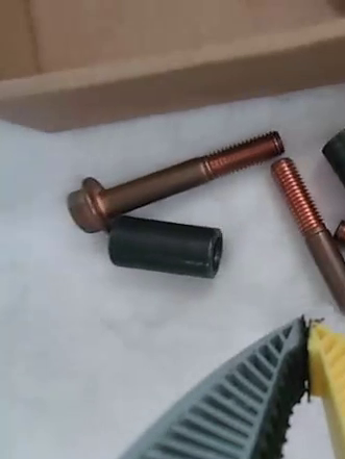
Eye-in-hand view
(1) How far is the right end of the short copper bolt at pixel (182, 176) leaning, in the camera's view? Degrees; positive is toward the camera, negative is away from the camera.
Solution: 5
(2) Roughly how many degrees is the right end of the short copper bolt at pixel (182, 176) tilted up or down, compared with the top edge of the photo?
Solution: Up by 19 degrees
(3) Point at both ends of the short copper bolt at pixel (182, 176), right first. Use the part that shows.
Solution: (282, 142) and (71, 214)
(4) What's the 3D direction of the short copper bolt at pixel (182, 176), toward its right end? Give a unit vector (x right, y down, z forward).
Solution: x=0.92, y=-0.36, z=-0.14
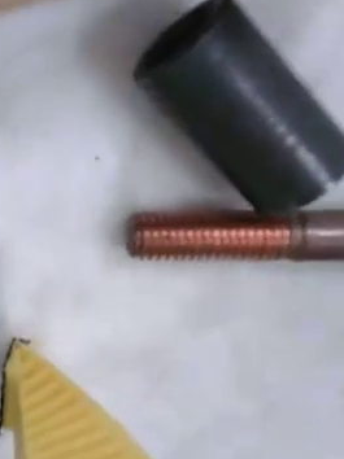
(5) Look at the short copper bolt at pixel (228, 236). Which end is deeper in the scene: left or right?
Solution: The right end
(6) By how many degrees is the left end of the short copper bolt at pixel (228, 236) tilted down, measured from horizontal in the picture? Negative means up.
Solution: -1
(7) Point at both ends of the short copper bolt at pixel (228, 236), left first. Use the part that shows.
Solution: (128, 234) and (343, 239)
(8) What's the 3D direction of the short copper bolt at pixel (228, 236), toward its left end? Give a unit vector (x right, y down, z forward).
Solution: x=-0.95, y=-0.04, z=-0.32
